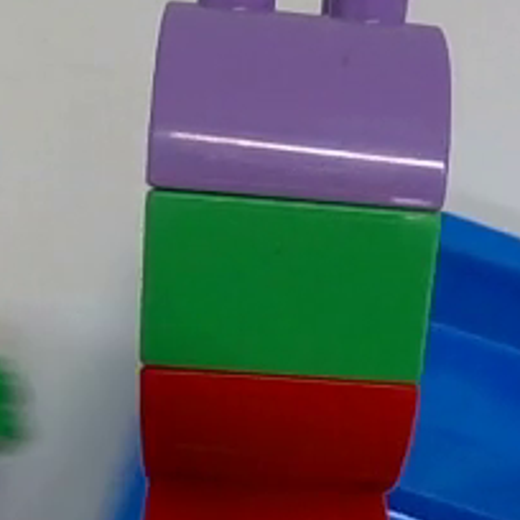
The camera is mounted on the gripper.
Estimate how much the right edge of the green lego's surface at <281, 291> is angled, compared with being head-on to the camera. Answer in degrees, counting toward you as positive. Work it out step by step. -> Normal (right, down, forward): [0.01, 0.29, -0.96]
Result: -2
